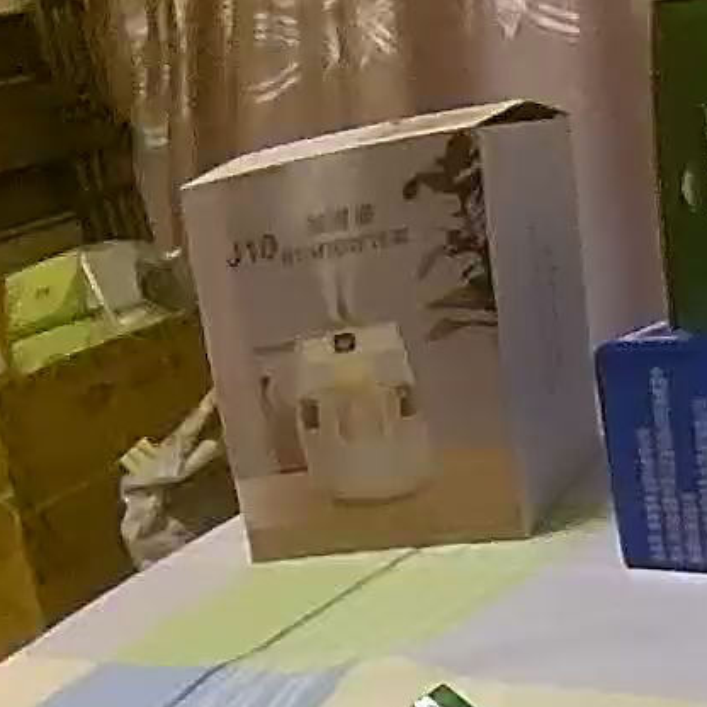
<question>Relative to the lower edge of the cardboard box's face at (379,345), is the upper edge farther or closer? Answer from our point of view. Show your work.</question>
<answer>Normal (right, down, forward): [-0.41, 0.20, -0.89]
Result: closer</answer>
